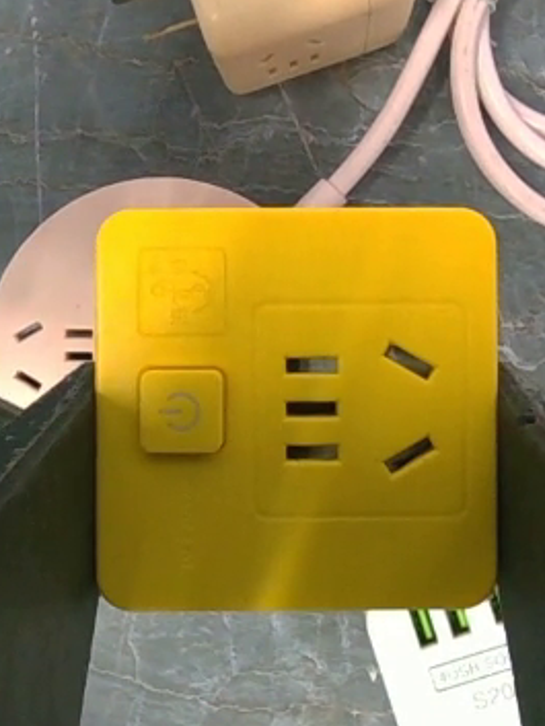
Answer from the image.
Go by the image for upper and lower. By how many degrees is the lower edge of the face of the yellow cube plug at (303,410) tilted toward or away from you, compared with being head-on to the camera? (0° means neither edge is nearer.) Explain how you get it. Normal (right, down, forward): x=-0.04, y=0.08, z=-1.00
Result: away by 8 degrees
